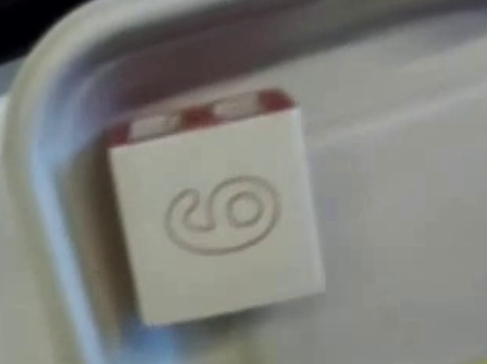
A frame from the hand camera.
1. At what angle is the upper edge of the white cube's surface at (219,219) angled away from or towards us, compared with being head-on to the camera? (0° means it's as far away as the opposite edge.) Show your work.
Normal (right, down, forward): (0.17, 0.18, -0.97)
Result: 12 degrees towards us
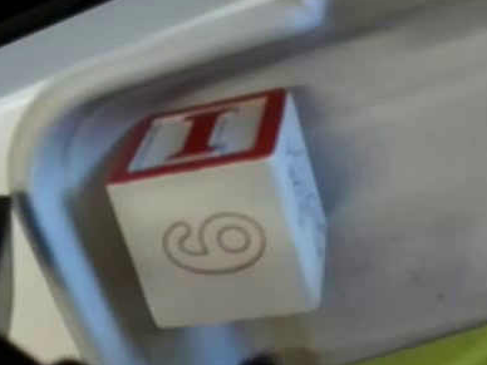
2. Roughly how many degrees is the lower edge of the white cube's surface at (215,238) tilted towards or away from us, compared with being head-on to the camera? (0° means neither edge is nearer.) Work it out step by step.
Normal (right, down, forward): (-0.08, 0.49, -0.87)
Result: 33 degrees away from us
